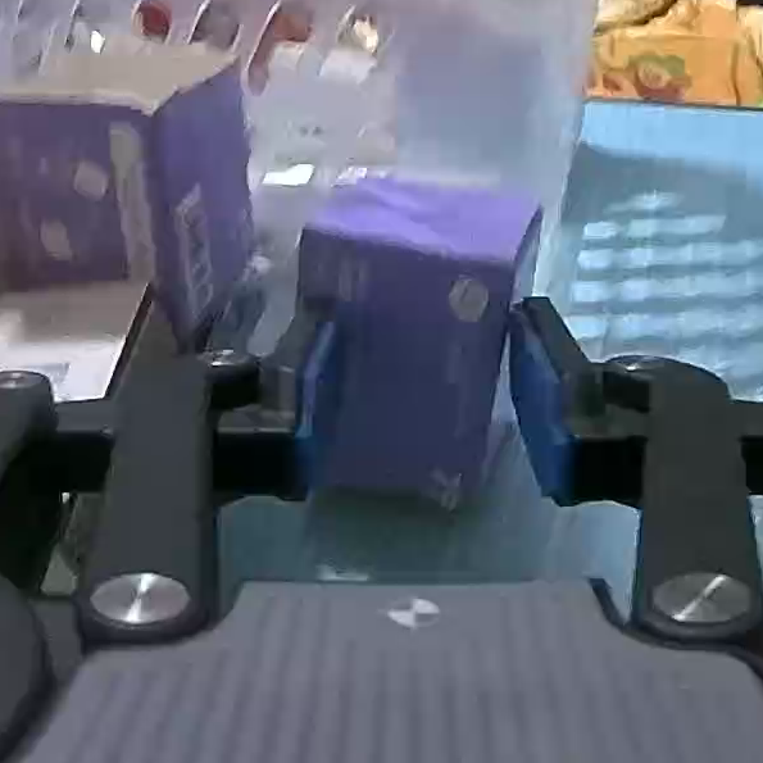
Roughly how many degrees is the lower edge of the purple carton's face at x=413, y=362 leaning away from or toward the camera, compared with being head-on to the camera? 27 degrees away from the camera
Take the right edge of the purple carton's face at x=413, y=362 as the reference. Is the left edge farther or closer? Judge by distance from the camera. farther
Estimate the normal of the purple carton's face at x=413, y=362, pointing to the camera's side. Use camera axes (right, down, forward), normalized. [-0.28, 0.46, -0.84]
